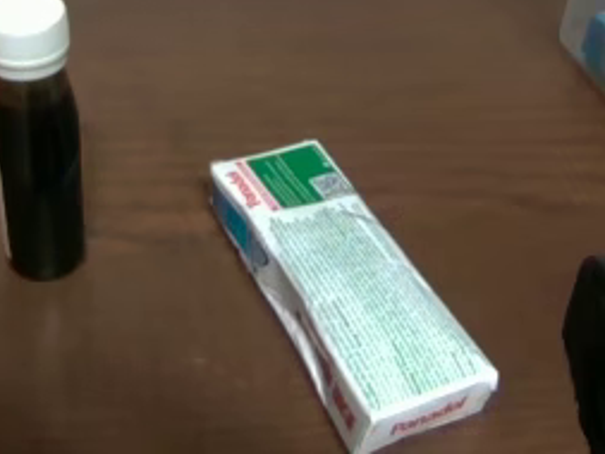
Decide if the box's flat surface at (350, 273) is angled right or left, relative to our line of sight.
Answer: Right.
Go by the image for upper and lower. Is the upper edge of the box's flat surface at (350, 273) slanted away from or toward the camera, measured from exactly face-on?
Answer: Away.
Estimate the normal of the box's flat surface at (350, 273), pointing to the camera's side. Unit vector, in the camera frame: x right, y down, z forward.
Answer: (0.13, -0.69, -0.72)
